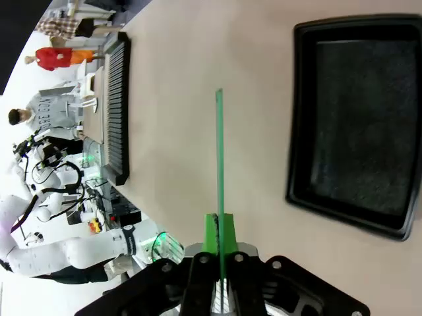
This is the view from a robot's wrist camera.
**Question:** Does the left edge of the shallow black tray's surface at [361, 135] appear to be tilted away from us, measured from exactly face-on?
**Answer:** yep

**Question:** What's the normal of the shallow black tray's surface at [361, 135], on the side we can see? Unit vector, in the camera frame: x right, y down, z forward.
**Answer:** (-0.79, 0.08, -0.61)

